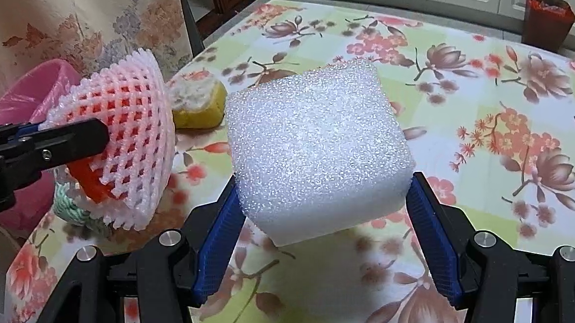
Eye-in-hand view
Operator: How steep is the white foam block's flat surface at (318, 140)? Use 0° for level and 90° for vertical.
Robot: 9 deg.
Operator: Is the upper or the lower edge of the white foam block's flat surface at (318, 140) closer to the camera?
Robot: The lower edge.
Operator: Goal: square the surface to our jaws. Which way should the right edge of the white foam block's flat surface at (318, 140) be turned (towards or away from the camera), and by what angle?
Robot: Turn it 7 deg away from the camera.
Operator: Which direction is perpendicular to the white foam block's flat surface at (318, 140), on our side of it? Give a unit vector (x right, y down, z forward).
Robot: x=-0.22, y=-0.44, z=-0.87
